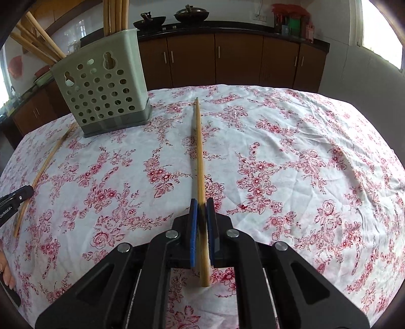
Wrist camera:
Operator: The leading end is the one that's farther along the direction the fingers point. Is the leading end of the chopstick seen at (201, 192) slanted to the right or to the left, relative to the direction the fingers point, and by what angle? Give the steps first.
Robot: Ends: upper (197, 97); lower (205, 286)
Axis, lower to upper (right, down, forward): x=-0.04, y=-0.77, z=0.64
Fingers: x=0.00, y=-0.26, z=0.97
Result: 3 deg left
